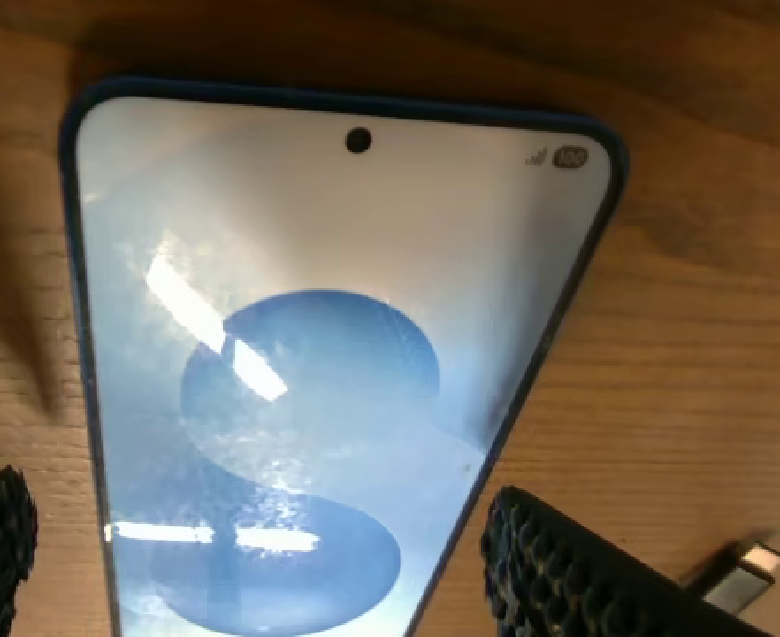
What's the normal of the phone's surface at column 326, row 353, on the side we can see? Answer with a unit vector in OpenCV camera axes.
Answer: x=0.24, y=0.56, z=-0.79
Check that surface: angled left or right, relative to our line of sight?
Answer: Right.
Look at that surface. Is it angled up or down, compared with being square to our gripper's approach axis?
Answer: Down.
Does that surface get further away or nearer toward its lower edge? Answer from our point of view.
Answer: Further away.
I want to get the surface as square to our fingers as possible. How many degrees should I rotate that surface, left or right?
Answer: Turn it left by 4°.
